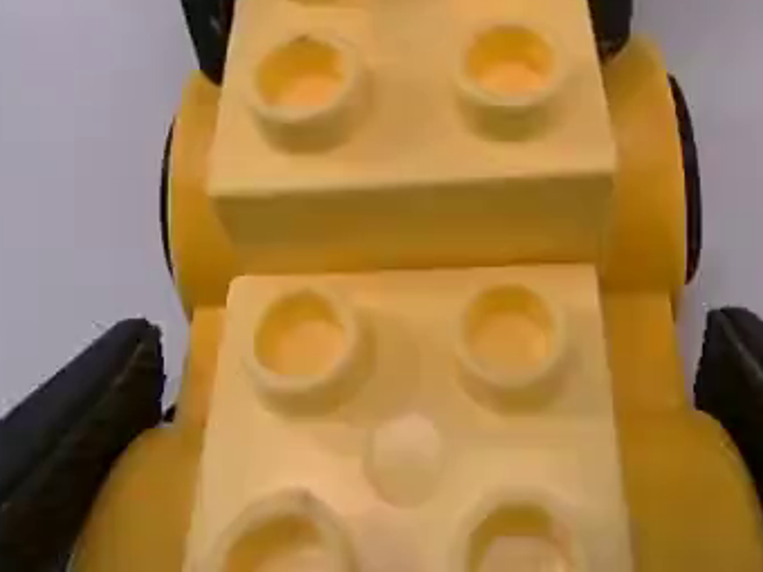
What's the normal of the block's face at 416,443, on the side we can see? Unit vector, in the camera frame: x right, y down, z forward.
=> x=-0.15, y=-0.46, z=-0.87
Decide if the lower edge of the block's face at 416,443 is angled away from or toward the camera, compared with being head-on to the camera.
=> Toward
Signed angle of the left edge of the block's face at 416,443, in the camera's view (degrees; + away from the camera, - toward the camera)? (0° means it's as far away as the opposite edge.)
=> 7
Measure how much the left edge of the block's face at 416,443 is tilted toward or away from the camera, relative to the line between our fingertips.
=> 5 degrees away
